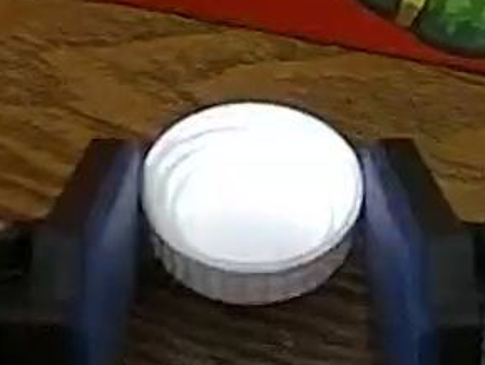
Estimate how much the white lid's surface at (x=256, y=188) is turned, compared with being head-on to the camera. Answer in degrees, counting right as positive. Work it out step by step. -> Normal (right, down, forward): x=0.04, y=-0.45, z=-0.89
Result: 3
